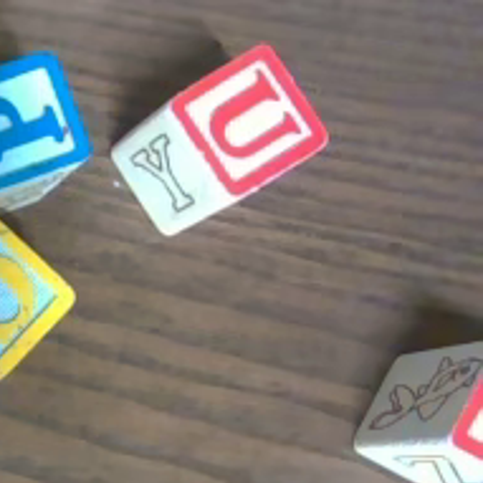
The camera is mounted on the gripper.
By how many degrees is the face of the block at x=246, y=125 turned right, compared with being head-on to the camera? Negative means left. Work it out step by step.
Normal (right, down, forward): (0.53, -0.24, -0.81)
Result: 33

